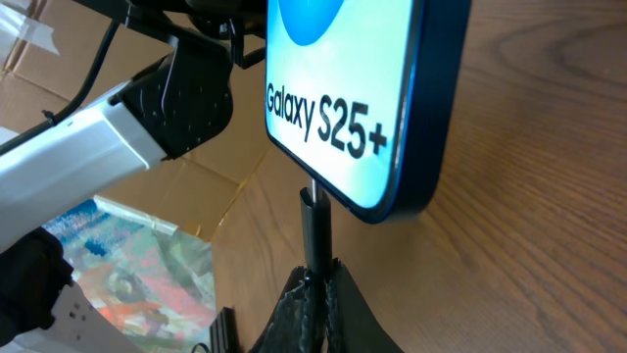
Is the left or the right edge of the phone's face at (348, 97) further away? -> Left.
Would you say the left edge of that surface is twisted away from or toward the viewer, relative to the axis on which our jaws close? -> Away.
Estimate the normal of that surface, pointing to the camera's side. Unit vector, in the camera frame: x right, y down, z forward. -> x=-0.90, y=0.06, z=-0.43
